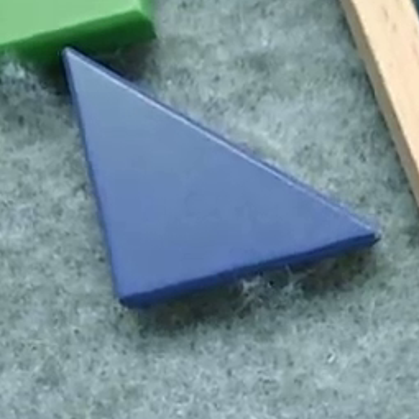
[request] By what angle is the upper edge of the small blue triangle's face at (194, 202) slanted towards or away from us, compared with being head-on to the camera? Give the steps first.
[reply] Normal (right, down, forward): x=-0.14, y=-0.25, z=-0.96
Result: Away from us by 15°.
